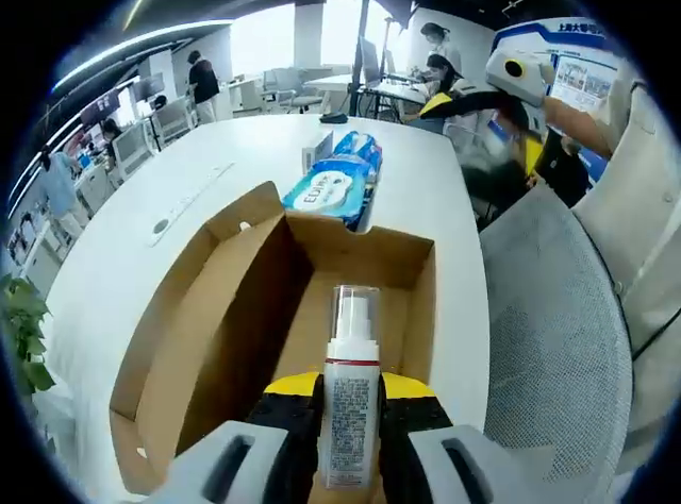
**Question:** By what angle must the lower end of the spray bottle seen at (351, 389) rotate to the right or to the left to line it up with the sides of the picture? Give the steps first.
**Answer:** Ends: lower (344, 489); upper (357, 286)
Result: turn it to the right by 4°

